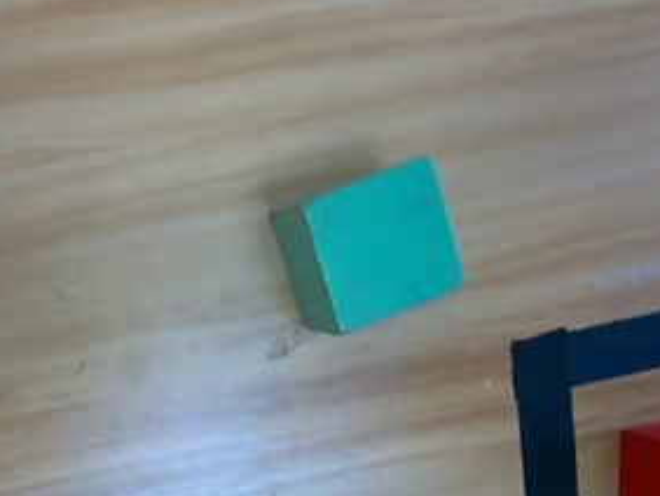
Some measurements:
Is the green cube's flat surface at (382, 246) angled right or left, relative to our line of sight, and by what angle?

Right by 19 degrees.

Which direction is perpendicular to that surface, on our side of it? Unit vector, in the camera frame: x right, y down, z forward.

(0.28, -0.03, -0.96)

